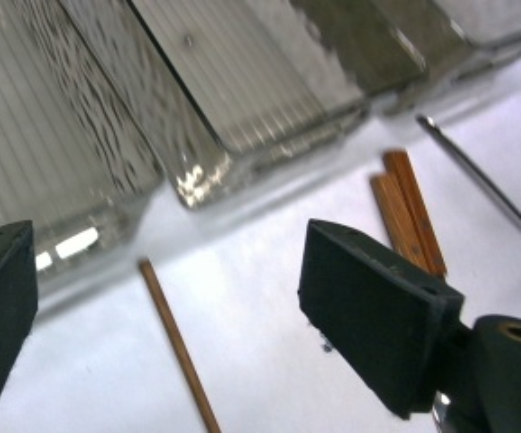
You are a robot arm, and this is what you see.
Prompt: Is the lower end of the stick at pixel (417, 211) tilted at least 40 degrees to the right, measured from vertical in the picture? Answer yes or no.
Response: no

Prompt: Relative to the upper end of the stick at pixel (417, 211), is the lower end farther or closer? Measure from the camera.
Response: closer

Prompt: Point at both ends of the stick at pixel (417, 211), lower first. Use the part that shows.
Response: (441, 277) and (394, 149)

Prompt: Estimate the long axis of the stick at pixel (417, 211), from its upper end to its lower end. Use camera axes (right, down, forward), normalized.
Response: [0.17, 0.92, -0.35]

